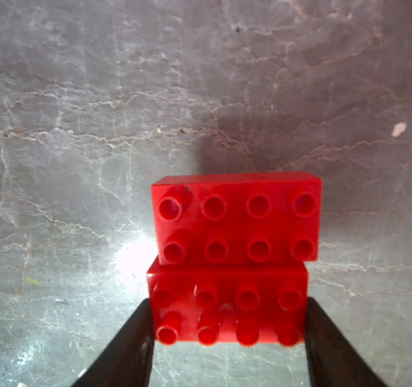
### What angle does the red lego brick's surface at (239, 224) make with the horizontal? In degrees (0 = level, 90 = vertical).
3 deg

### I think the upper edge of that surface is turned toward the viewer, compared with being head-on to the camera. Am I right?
yes

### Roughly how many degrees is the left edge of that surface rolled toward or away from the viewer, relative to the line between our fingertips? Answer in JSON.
{"direction": "away", "degrees": 2}

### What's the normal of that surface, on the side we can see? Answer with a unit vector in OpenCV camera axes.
[-0.14, 0.19, -0.97]

